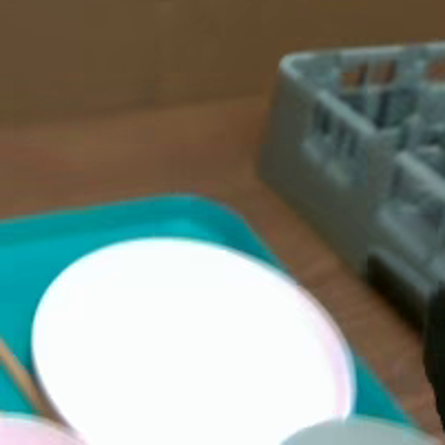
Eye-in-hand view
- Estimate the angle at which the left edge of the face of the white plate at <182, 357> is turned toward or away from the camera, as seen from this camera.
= toward by 11 degrees
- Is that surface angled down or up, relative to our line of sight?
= up
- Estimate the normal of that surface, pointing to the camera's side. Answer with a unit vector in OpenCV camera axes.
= [0.16, -0.80, -0.58]
